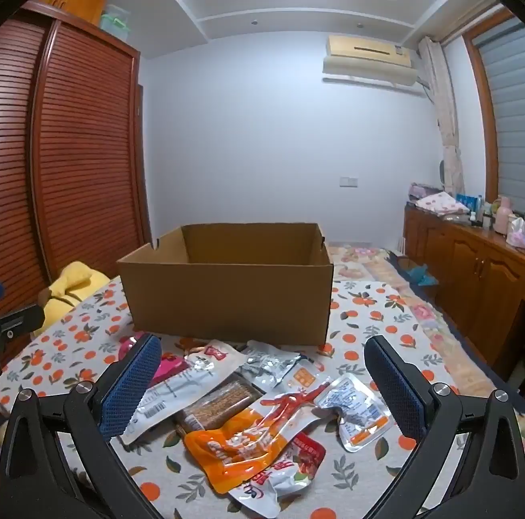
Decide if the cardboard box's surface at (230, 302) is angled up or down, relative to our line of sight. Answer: Down
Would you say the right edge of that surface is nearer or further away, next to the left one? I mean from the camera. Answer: Nearer
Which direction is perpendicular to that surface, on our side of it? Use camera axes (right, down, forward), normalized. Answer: (-0.13, 0.39, -0.91)
